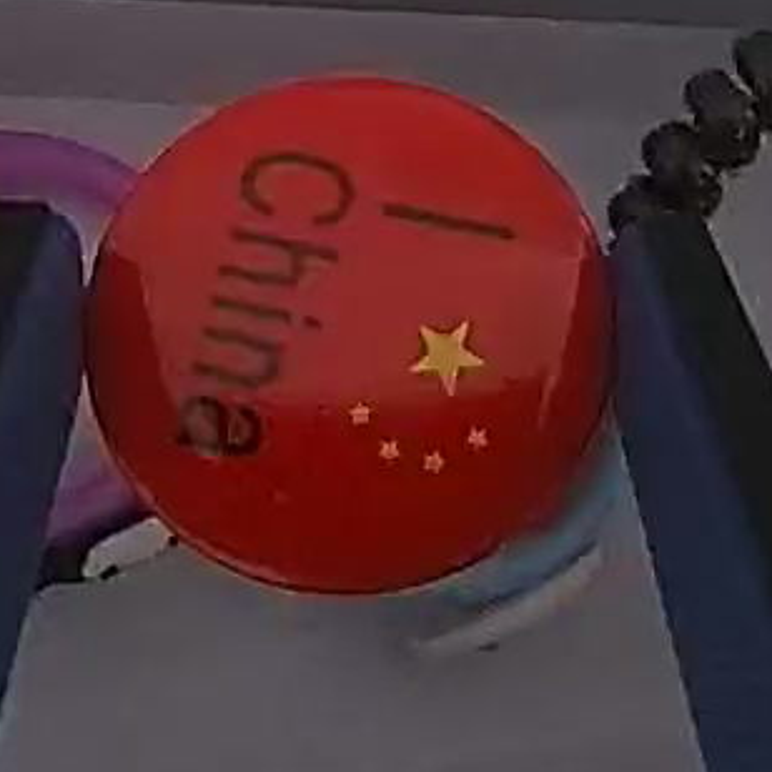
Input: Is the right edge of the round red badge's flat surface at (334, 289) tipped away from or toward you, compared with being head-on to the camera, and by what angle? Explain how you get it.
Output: Normal (right, down, forward): [-0.11, -0.18, -0.98]
Result: Toward by 8°.
